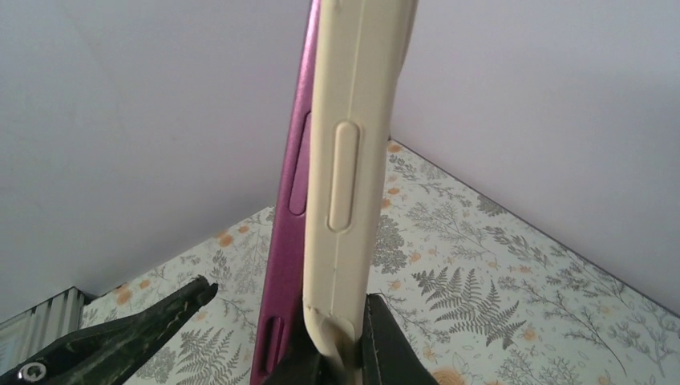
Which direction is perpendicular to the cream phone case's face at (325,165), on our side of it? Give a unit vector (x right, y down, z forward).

x=0.10, y=0.36, z=-0.93

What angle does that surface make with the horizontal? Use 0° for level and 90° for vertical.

73°

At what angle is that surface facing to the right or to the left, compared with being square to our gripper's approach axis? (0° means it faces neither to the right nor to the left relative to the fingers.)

8° right

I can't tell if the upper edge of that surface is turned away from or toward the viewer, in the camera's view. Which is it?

toward

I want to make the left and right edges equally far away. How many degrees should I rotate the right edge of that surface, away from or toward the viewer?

turn it 4° toward the viewer

